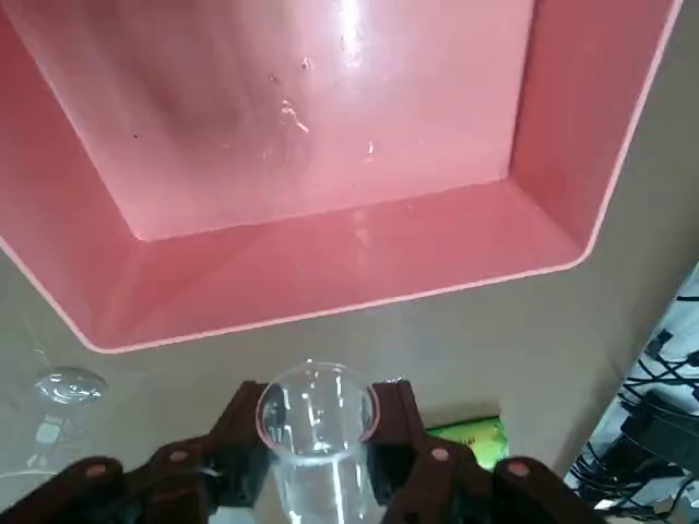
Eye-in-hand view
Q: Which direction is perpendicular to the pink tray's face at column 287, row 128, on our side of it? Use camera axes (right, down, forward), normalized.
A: x=0.16, y=0.65, z=-0.75
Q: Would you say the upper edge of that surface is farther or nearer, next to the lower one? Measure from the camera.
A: Nearer
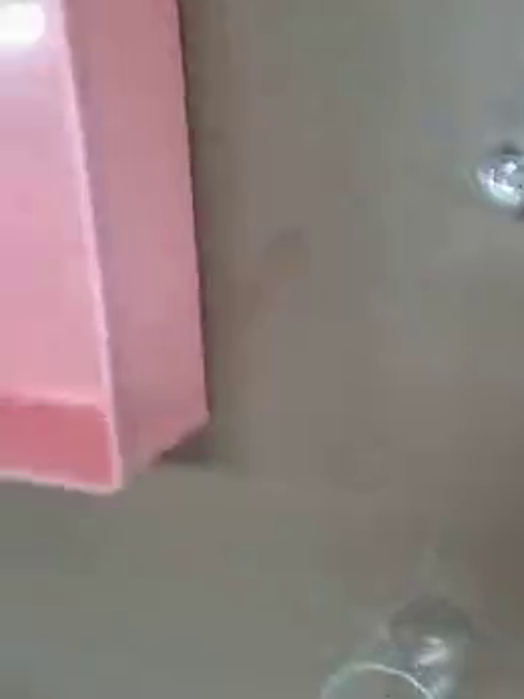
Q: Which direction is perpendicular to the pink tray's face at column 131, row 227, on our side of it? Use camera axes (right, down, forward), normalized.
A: x=0.91, y=0.10, z=-0.40
